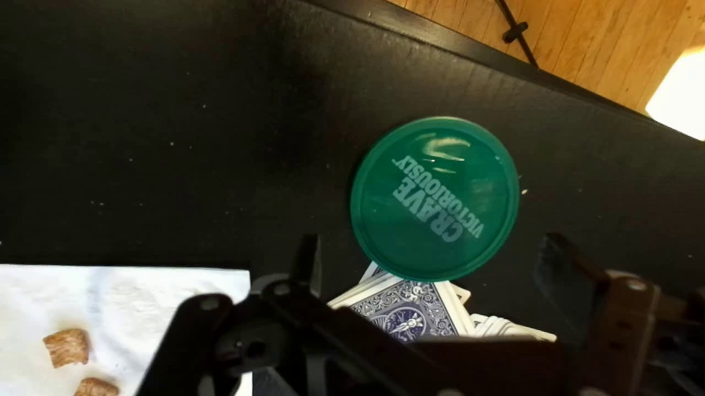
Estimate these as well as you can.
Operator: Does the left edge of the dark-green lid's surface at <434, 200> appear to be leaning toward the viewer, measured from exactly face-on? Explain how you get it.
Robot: Normal (right, down, forward): [0.10, 0.28, -0.95]
Result: Yes
